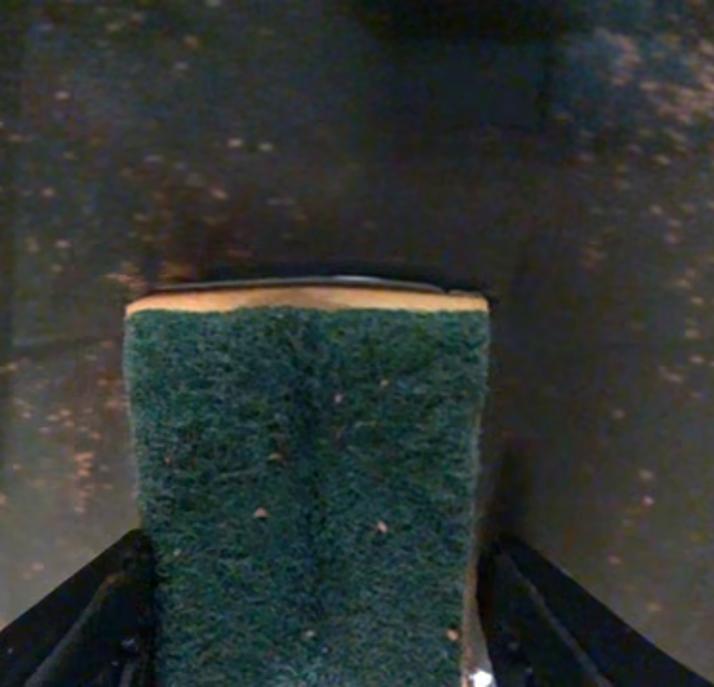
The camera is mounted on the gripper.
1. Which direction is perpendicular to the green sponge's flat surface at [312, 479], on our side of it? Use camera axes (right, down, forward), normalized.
x=0.03, y=0.04, z=-1.00
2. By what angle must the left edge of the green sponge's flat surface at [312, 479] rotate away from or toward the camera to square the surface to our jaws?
Turn it toward the camera by 1 deg
